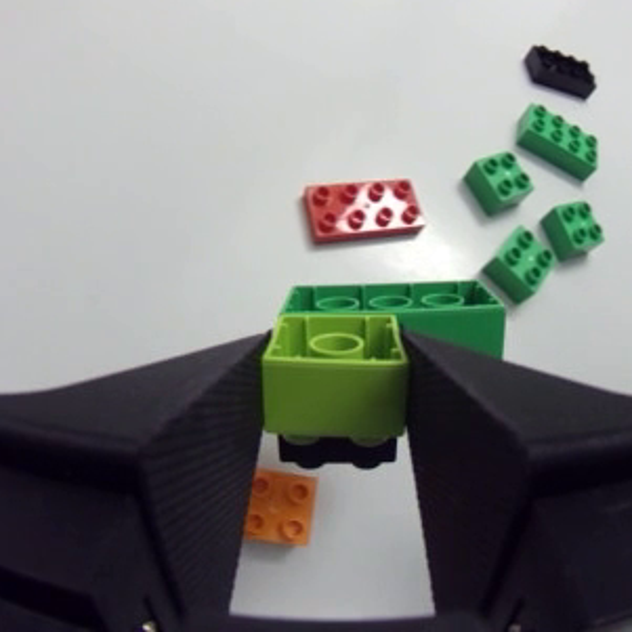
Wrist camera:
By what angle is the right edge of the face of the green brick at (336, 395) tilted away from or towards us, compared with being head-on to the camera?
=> towards by 3 deg
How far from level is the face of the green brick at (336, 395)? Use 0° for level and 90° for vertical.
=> 40 deg
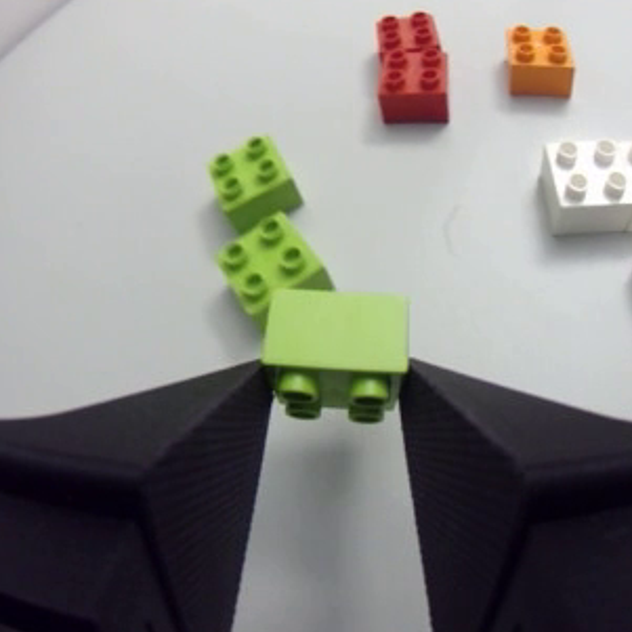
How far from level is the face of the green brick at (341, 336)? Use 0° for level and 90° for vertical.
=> 11 deg
